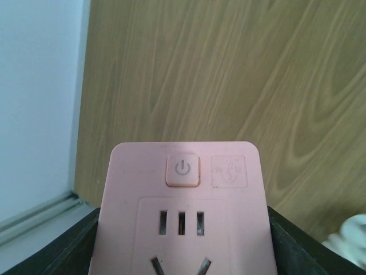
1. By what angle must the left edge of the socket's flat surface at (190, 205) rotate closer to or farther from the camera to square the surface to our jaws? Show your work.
Normal (right, down, forward): x=-0.05, y=-0.50, z=-0.86
Line between the fingertips: x=1.00, y=-0.01, z=0.00
Result: Turn it 2 degrees closer to the camera.
